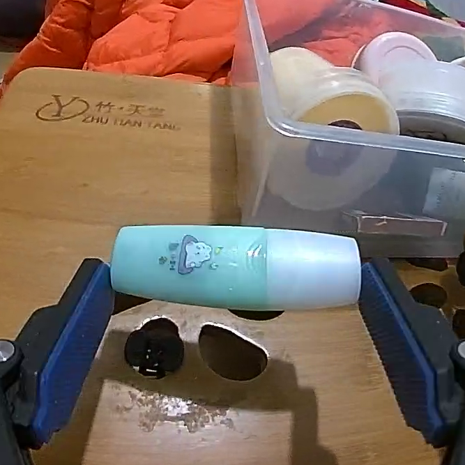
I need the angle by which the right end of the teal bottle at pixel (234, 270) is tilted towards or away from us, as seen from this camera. towards by 3°
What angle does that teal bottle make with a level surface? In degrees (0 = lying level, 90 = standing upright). 10°
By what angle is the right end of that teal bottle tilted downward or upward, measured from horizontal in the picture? down by 5°
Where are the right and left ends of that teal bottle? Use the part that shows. (359, 278) and (110, 255)
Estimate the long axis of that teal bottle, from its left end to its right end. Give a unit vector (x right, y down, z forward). [0.99, 0.09, -0.06]
